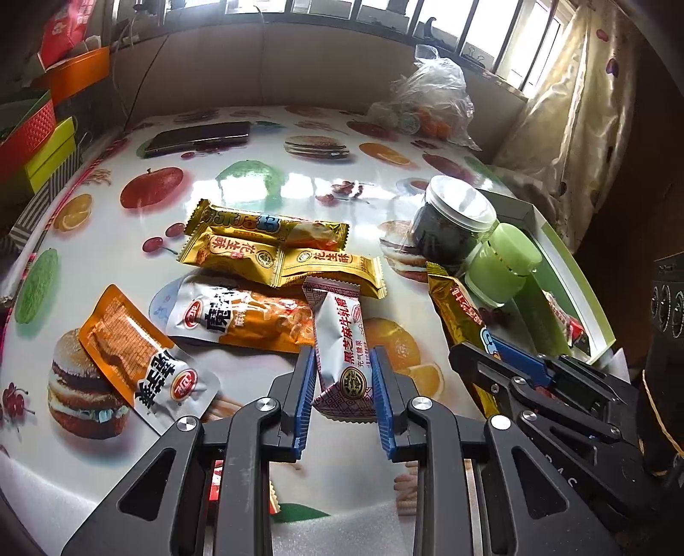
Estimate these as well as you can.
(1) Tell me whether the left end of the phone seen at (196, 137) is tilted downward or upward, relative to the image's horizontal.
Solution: down
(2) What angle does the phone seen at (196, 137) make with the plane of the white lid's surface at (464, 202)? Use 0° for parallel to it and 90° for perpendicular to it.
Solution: 0°
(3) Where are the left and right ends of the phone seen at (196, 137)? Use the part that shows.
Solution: (143, 147) and (250, 131)
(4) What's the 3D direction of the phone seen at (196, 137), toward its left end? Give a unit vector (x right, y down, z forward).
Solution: (-0.95, 0.09, -0.30)
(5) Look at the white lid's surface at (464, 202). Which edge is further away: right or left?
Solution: right
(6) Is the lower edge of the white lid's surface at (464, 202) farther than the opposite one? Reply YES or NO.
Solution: NO
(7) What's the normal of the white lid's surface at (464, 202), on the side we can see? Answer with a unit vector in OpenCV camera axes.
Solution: (0.19, -0.59, -0.79)
